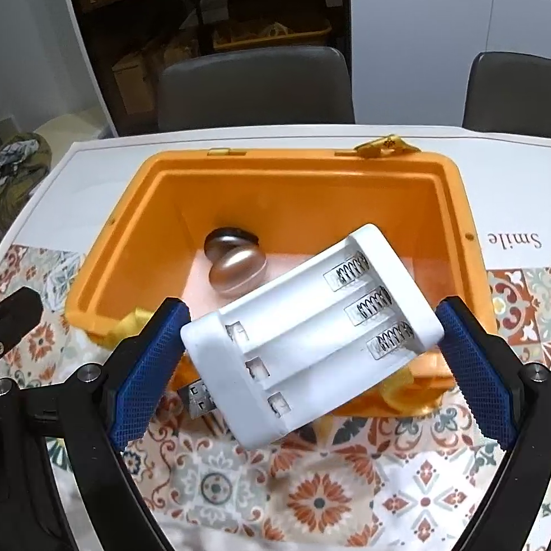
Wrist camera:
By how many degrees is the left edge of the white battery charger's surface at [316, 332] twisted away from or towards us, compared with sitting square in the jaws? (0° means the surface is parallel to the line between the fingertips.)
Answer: 0 deg
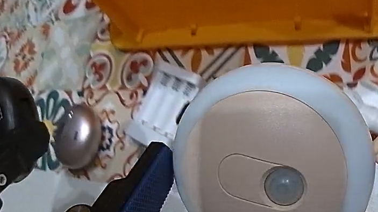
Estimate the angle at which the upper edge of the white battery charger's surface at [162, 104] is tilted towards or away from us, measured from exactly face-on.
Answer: 17 deg away from us
